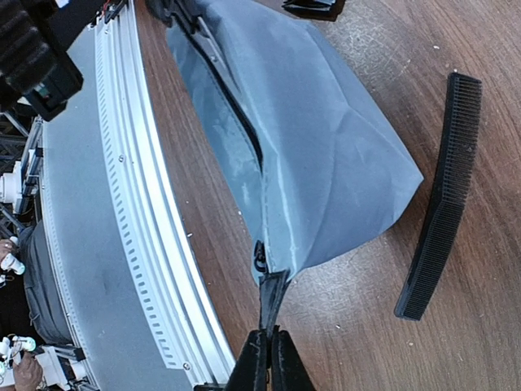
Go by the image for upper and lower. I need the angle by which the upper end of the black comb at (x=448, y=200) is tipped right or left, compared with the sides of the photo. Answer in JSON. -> {"direction": "right", "degrees": 14}
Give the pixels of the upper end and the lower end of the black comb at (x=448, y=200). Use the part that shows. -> (x=467, y=74) and (x=406, y=320)
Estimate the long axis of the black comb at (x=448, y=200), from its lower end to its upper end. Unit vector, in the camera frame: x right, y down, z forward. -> [0.21, -0.97, -0.15]
